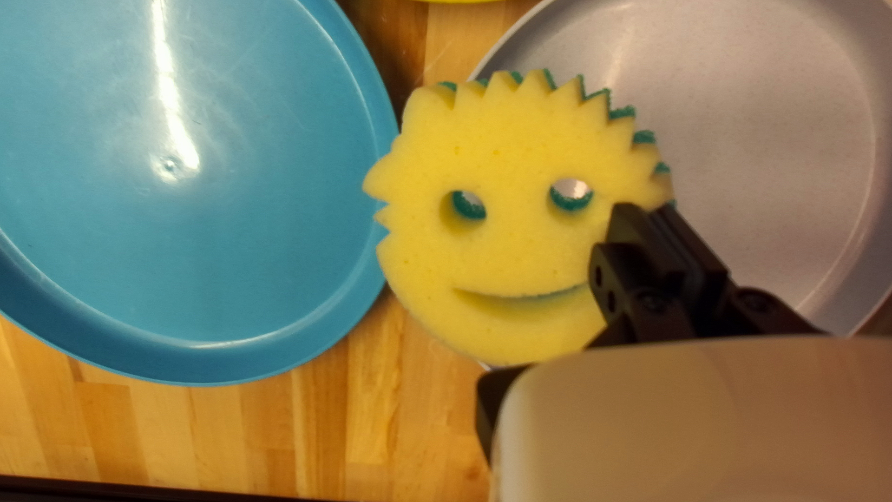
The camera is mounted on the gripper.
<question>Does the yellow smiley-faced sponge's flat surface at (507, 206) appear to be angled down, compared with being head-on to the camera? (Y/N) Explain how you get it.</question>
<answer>Normal (right, down, forward): [-0.11, 0.39, -0.91]
Result: Y</answer>
